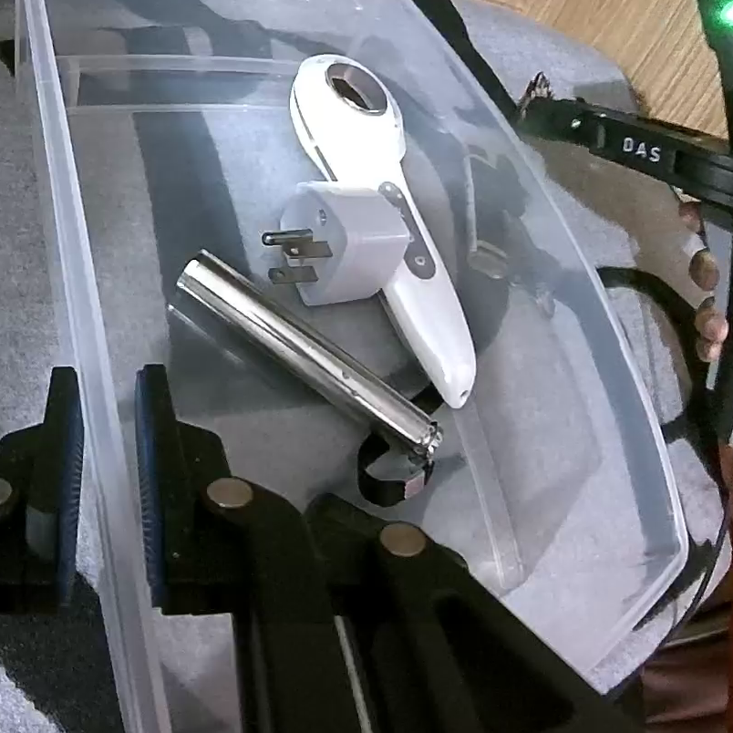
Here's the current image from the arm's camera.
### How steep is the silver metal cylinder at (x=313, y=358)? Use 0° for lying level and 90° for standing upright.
1°

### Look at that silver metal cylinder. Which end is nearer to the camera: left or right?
left

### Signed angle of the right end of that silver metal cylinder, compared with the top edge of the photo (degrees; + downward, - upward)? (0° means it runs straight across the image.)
36

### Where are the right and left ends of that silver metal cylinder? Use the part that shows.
(x=438, y=448) and (x=185, y=267)

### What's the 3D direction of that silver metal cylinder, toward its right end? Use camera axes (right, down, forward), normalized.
x=0.80, y=0.57, z=0.22

